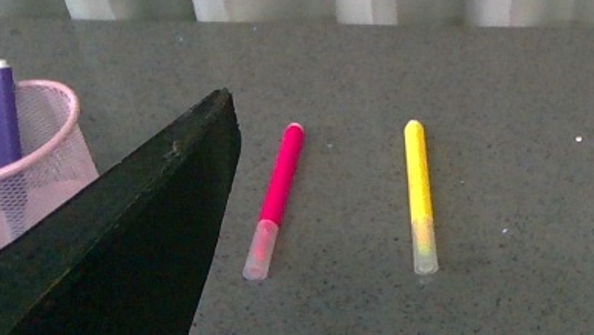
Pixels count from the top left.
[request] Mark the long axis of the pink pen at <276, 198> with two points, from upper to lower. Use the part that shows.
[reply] <297, 123> and <252, 280>
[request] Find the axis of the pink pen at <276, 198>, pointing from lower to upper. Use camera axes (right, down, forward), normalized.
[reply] [0.17, -0.71, 0.68]
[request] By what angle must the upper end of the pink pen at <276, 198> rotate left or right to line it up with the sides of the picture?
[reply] Turn it 16 deg left.
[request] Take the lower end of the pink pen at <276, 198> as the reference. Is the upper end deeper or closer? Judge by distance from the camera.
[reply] Deeper.
